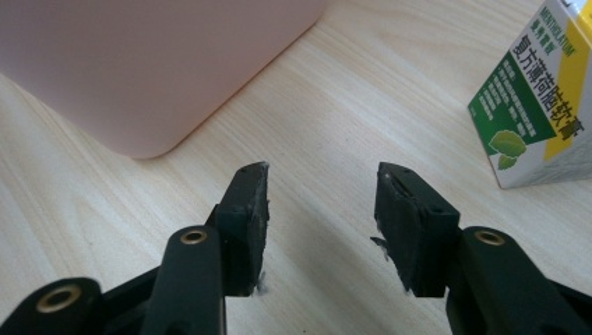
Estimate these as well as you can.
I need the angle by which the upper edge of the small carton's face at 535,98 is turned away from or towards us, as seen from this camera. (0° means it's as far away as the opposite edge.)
6 degrees towards
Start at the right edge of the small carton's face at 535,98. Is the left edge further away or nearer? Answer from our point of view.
further away
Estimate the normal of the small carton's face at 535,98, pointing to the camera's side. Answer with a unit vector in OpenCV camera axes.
(-0.99, 0.13, -0.02)
